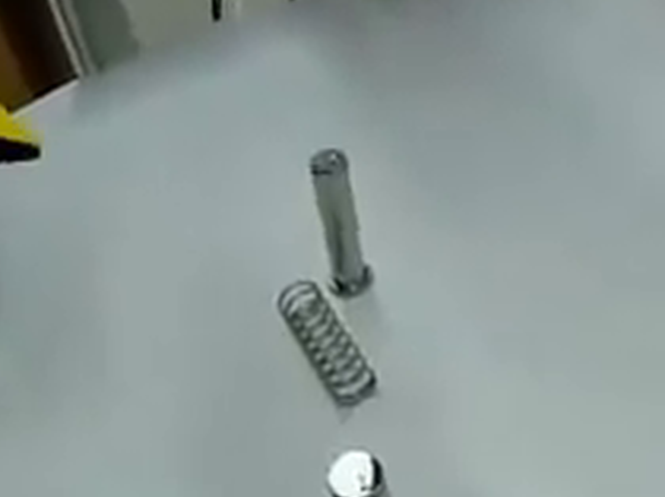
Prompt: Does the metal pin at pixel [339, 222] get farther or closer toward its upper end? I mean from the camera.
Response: closer

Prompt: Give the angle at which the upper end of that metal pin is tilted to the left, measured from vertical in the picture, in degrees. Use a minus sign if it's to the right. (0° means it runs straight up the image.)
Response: 11

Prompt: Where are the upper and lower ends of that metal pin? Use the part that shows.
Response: [325, 150] and [354, 295]

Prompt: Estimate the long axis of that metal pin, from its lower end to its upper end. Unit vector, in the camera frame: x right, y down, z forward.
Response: [-0.18, -0.74, -0.65]

